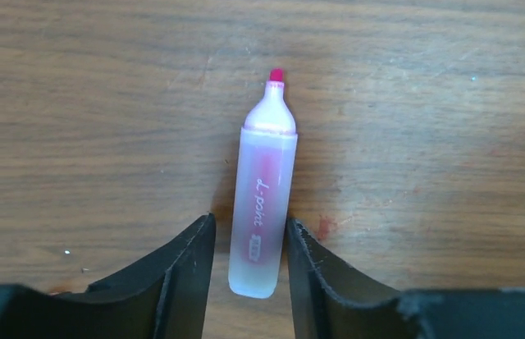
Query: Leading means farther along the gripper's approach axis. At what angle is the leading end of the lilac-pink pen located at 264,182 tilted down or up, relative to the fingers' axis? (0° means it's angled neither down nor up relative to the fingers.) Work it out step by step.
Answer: Ends: upper 275,68; lower 252,298
Axis, lower to upper (right, down, forward): [0.10, -0.97, -0.22]
Fingers: [0.00, -0.74, 0.67]
Result: 55° up.
